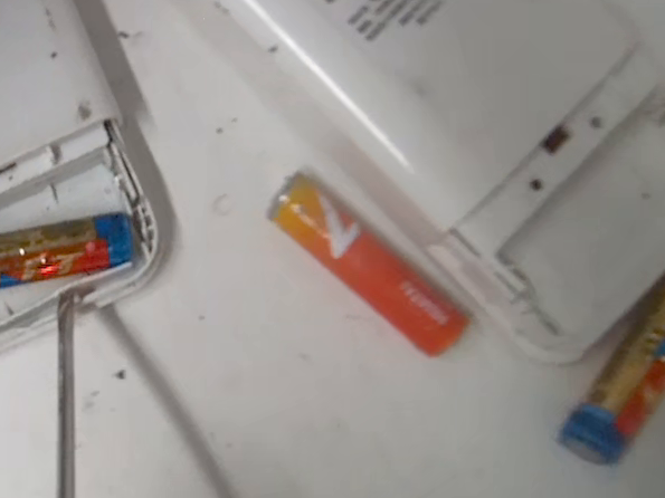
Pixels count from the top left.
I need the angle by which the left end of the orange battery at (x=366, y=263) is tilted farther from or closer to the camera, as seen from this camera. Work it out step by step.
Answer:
Ends: left (x=282, y=187); right (x=454, y=343)
Axis, right to left (right, down, forward): [-0.74, -0.67, -0.07]
Result: Closer to the camera by 7°
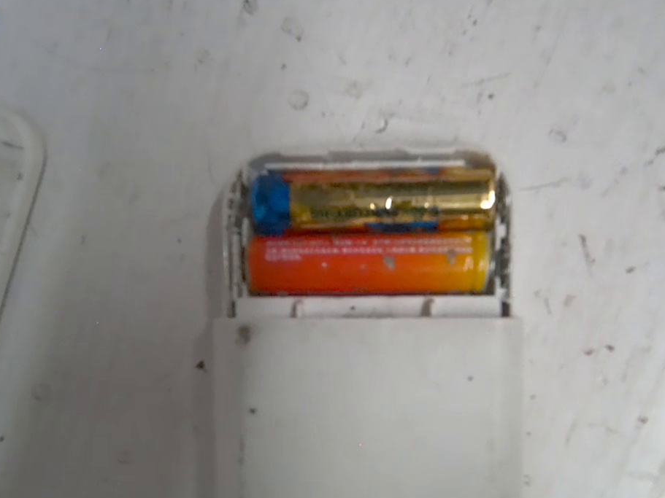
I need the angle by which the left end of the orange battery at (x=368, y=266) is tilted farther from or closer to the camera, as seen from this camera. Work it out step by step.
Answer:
Ends: left (x=246, y=266); right (x=491, y=265)
Axis, right to left (right, down, forward): [-0.99, 0.01, 0.17]
Result: Farther from the camera by 6°
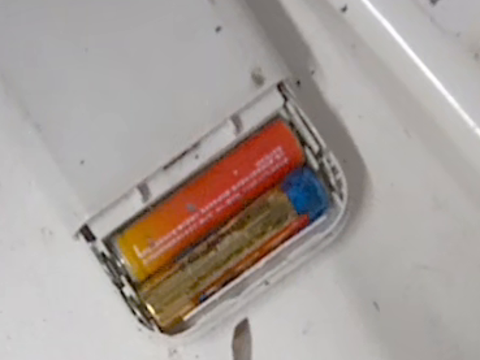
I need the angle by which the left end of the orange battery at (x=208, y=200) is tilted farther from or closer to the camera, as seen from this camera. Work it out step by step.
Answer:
Ends: left (x=123, y=264); right (x=295, y=135)
Axis, right to left (right, down, forward): [-0.82, 0.57, -0.10]
Result: Closer to the camera by 3°
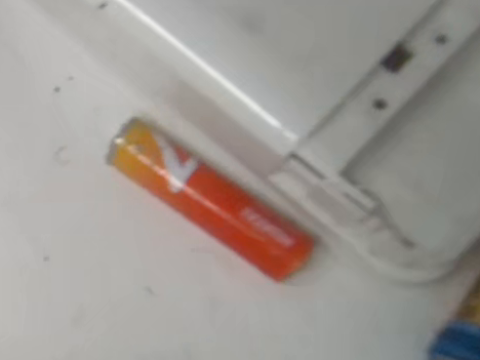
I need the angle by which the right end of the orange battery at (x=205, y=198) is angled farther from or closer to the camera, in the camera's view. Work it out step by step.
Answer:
Ends: right (x=302, y=266); left (x=116, y=136)
Axis, left to right (right, down, forward): [0.80, 0.60, 0.03]
Result: Farther from the camera by 1°
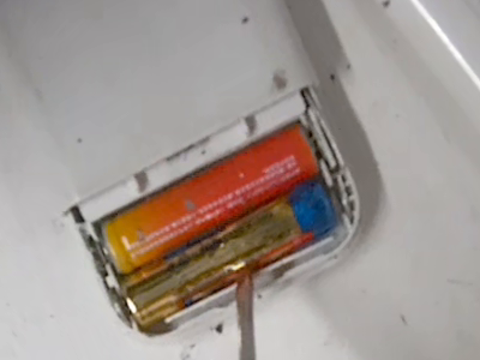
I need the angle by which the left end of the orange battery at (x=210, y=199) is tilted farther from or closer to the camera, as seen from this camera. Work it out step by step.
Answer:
Ends: left (x=110, y=254); right (x=310, y=144)
Axis, right to left (right, down, forward): [-0.89, 0.46, -0.04]
Result: 0°
